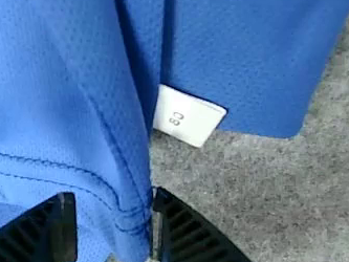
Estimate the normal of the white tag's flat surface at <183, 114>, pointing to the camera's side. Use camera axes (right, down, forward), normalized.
x=-0.13, y=0.63, z=-0.76

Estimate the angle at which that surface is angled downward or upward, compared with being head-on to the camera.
Down by 38 degrees

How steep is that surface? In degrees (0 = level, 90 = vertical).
23 degrees

